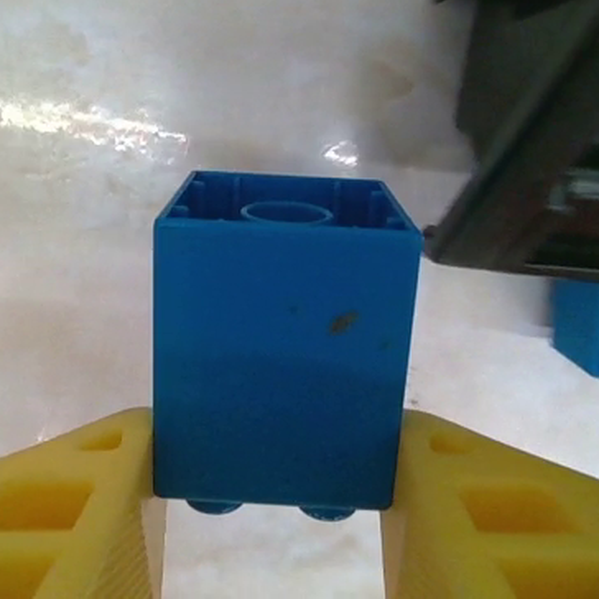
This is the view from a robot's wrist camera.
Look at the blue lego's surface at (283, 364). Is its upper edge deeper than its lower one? No.
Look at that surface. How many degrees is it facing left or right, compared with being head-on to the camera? Left by 1 deg.
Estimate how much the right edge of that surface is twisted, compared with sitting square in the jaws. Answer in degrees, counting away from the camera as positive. -2
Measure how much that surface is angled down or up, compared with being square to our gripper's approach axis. Up by 15 deg.
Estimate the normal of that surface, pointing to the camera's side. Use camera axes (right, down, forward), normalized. (0.00, 0.32, -0.95)
